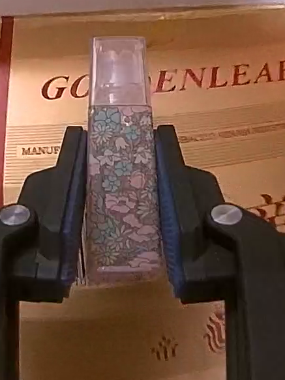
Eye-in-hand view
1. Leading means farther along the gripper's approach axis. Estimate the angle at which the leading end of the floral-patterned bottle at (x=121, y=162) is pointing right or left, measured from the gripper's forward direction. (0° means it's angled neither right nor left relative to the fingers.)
0°
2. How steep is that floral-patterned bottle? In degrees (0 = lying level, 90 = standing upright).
0°
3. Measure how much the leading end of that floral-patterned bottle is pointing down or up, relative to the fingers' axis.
up by 36°
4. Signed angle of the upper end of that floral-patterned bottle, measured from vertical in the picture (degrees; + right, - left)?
0
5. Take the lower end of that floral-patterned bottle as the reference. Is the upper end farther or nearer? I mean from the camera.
farther
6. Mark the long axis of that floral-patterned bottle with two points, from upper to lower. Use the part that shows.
(x=120, y=36) and (x=121, y=285)
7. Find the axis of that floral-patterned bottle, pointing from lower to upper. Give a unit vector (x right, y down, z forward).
x=-0.03, y=-0.96, z=0.28
